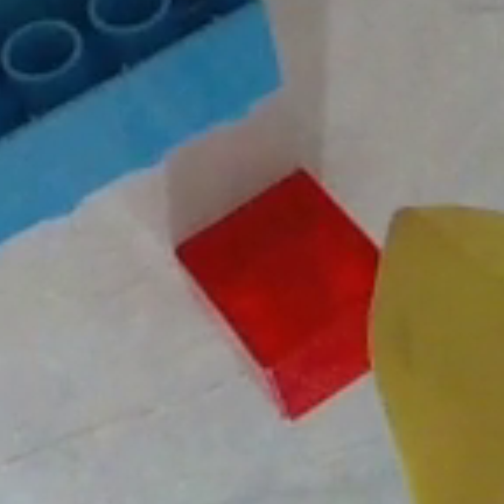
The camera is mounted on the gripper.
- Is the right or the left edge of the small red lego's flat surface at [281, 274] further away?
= Left
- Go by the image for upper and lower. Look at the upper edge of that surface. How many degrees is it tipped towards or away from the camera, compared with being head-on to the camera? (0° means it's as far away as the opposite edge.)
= 32 degrees away
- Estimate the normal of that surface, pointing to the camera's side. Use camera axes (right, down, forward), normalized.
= (-0.21, -0.54, -0.82)
